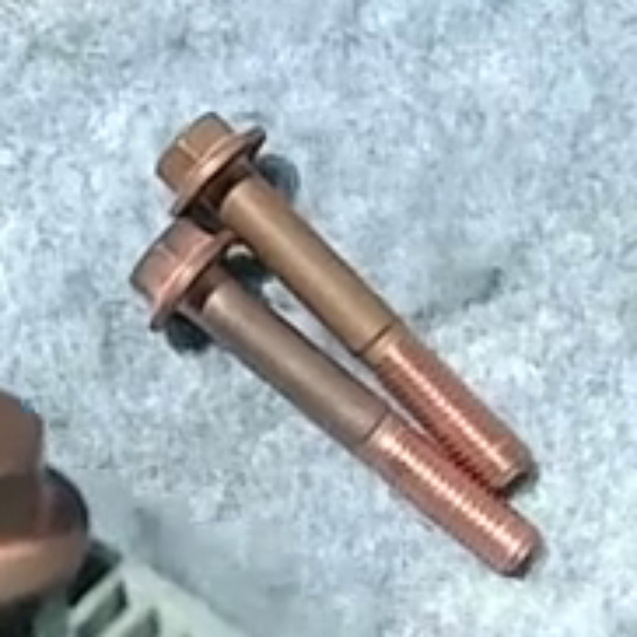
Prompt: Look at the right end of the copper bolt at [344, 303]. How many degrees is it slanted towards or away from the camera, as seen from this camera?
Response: towards the camera by 1 degree

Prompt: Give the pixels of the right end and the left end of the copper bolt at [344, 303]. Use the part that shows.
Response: [522, 479] and [176, 137]

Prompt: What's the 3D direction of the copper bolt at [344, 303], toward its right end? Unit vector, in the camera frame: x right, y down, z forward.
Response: [0.70, 0.71, -0.02]

